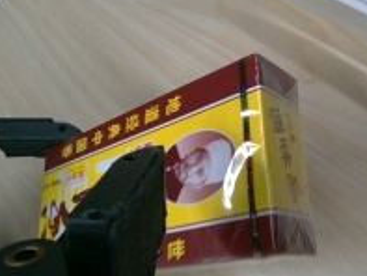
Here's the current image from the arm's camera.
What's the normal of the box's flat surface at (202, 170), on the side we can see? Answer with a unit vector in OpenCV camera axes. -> x=-0.65, y=-0.22, z=-0.73
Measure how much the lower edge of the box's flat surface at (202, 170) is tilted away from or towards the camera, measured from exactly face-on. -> 12° towards.
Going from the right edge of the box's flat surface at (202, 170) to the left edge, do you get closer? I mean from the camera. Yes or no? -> No.
